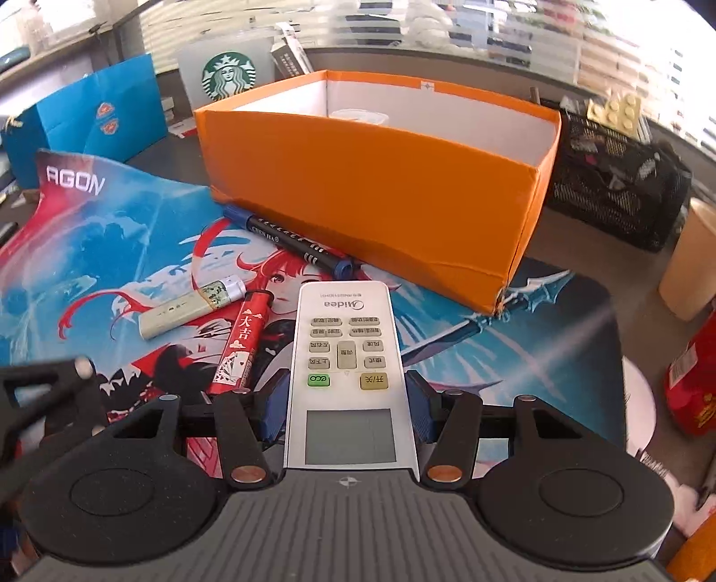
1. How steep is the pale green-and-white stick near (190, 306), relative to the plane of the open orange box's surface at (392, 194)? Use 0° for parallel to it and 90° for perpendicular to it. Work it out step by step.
Ends: left (138, 330); right (244, 283)
Axis, right to left (right, down, forward): (-0.86, 0.38, -0.34)
Other normal: (-0.55, 0.58, -0.60)
Result: 64 degrees
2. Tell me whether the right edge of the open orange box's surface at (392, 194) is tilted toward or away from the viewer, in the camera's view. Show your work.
Normal (right, down, forward): (-0.55, 0.58, -0.60)
Result: toward
